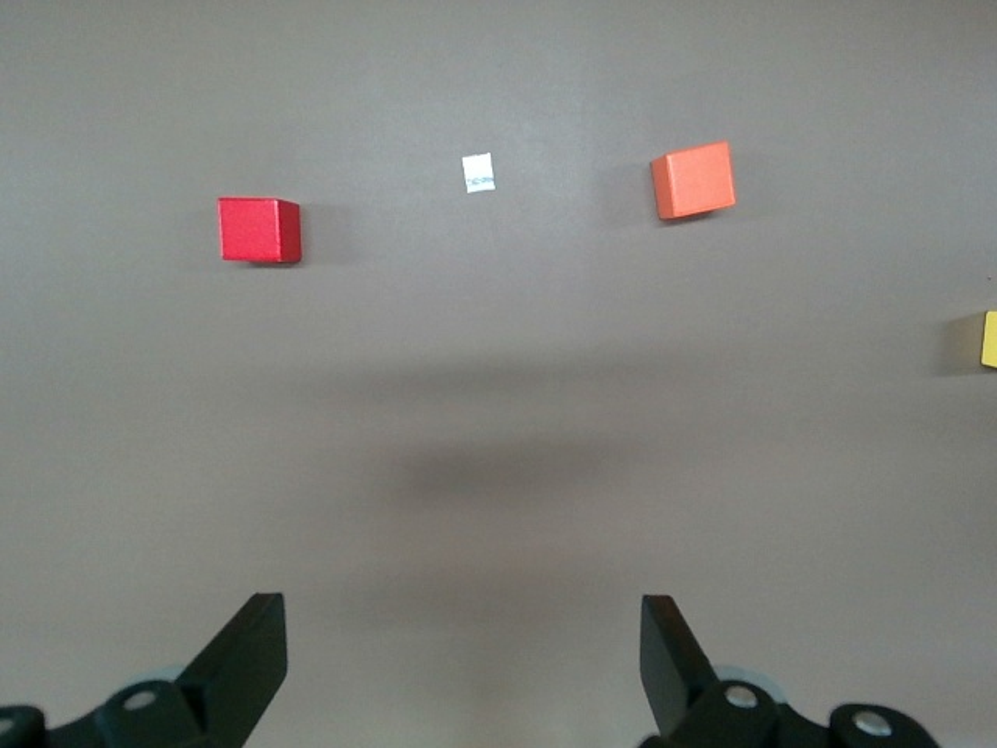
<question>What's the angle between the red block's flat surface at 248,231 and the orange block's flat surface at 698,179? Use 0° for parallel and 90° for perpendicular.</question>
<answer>3 deg</answer>
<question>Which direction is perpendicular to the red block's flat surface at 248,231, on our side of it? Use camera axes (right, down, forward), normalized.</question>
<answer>x=0.01, y=0.20, z=-0.98</answer>
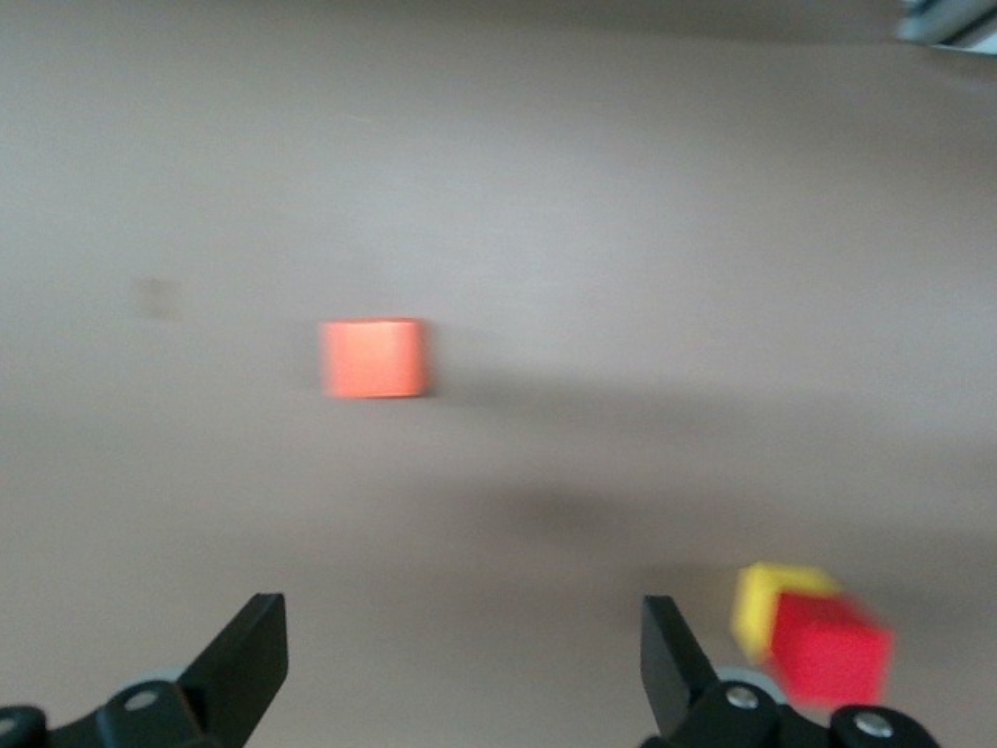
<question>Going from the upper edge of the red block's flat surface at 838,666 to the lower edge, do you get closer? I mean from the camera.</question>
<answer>no</answer>
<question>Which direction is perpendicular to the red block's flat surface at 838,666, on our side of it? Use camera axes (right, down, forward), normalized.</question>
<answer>x=-0.11, y=0.14, z=-0.98</answer>
